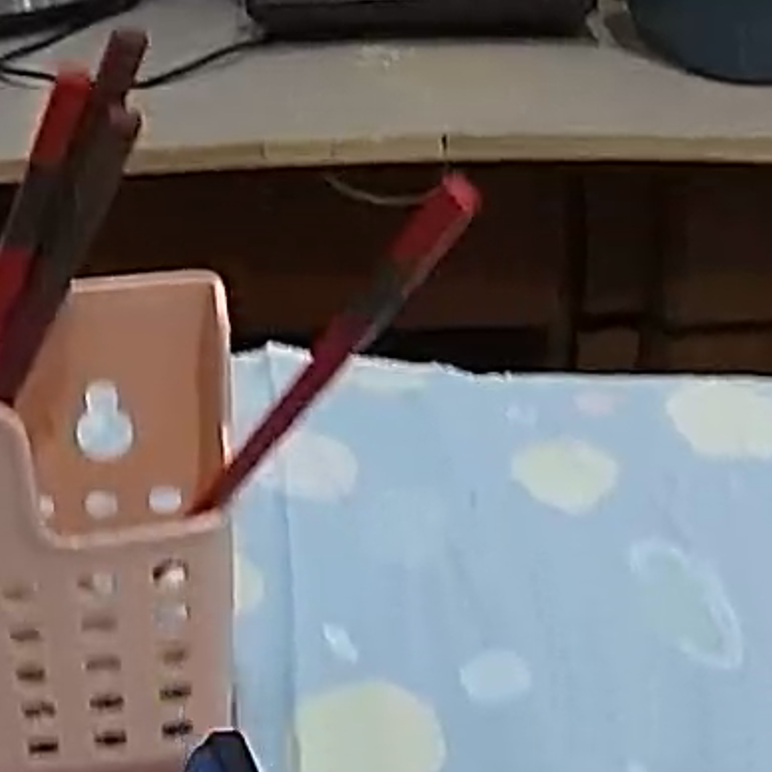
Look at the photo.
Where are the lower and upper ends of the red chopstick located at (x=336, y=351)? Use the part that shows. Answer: (x=196, y=518) and (x=472, y=183)
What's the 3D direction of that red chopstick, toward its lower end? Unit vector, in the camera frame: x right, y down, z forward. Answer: [-0.53, 0.58, 0.62]
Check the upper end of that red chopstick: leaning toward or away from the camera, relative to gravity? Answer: Toward the camera.
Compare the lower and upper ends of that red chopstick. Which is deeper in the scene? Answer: The lower end.
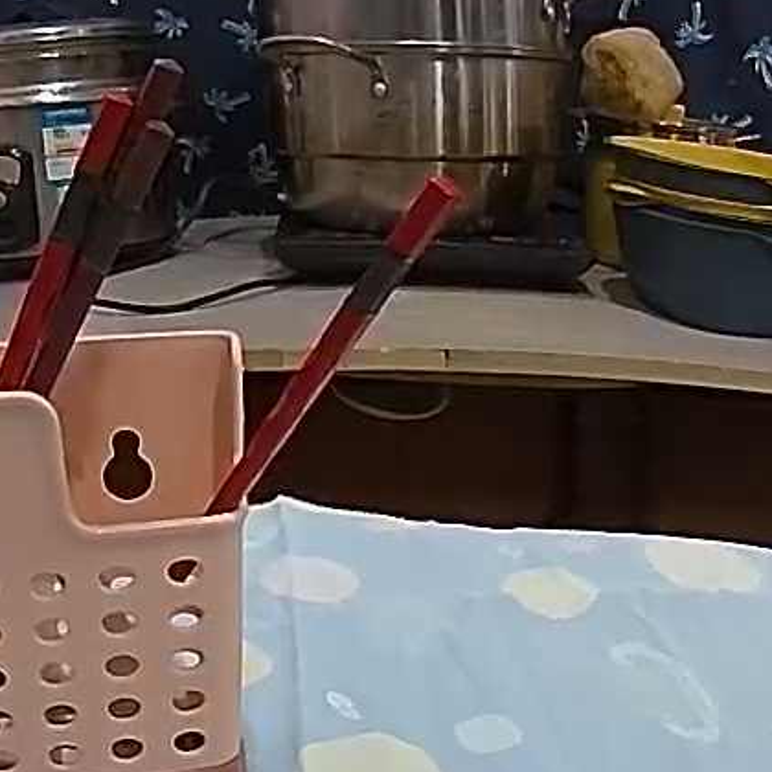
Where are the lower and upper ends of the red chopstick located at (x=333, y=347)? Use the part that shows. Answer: (x=216, y=519) and (x=450, y=179)
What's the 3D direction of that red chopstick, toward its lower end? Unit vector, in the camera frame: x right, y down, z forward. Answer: [-0.52, 0.71, 0.47]
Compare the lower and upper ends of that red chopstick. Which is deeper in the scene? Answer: The lower end.
